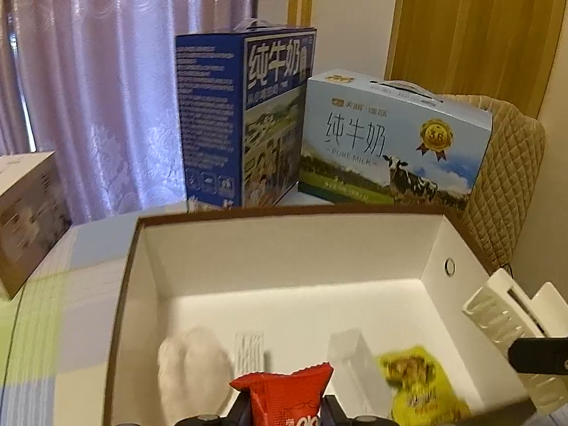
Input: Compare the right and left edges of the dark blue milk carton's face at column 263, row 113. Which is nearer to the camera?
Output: the left edge
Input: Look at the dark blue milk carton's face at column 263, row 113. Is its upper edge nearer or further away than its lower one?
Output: nearer
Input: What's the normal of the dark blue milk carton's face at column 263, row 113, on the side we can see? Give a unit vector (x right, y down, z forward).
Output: [0.91, 0.27, -0.32]
